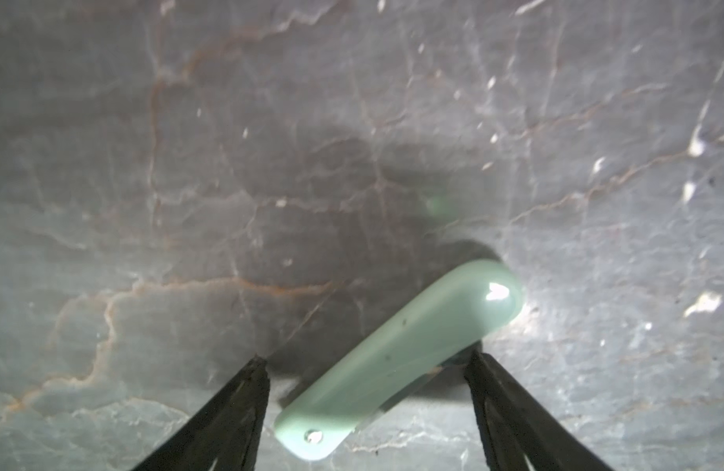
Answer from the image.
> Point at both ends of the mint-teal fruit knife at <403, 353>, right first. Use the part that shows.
<509, 270> and <280, 448>
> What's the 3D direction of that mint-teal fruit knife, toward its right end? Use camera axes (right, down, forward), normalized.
[0.74, -0.63, -0.22]
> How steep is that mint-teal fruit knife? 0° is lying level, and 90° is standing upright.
0 degrees
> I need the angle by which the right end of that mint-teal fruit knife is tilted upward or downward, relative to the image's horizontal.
38 degrees up
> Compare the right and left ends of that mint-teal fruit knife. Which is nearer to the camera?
right
